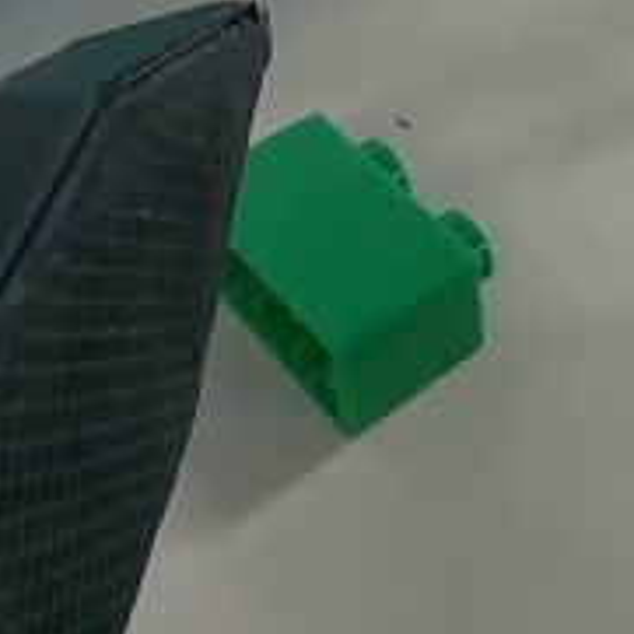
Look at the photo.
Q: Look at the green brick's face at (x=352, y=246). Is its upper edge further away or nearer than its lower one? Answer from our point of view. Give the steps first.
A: Normal (right, down, forward): [-0.15, -0.61, -0.78]
Result: further away
